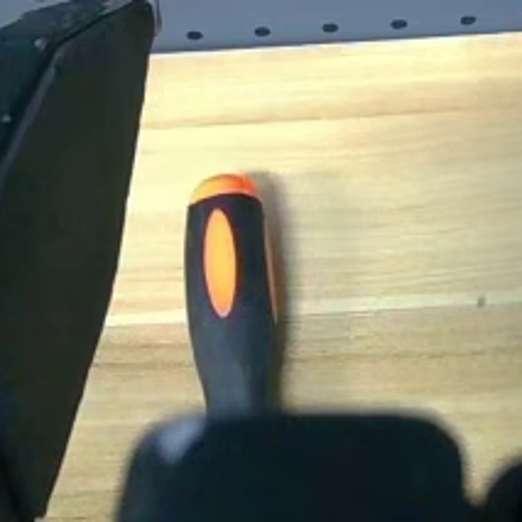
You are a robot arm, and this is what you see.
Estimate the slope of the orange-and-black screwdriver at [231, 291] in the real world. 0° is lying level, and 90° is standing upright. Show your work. Ends: upper [220, 175]; lower [243, 415]
Axis, lower to upper (right, down, forward): x=-0.13, y=-0.94, z=0.31
Up: x=-0.17, y=-0.46, z=-0.87
Result: 11°
